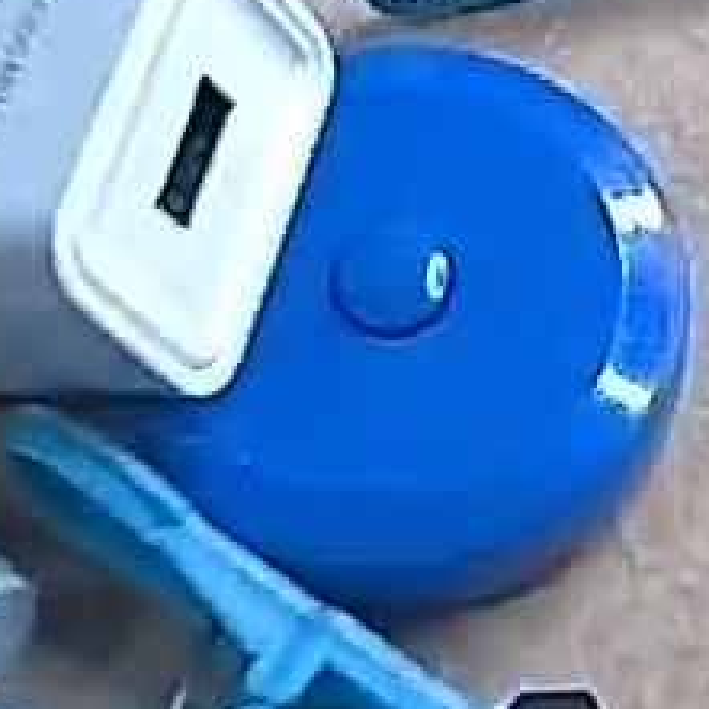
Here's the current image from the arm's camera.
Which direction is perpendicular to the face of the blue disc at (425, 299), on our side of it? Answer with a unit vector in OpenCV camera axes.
x=-0.08, y=-0.42, z=-0.91
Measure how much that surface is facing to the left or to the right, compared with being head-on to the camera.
To the left by 3 degrees.
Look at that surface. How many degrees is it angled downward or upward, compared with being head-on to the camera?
Upward by 26 degrees.
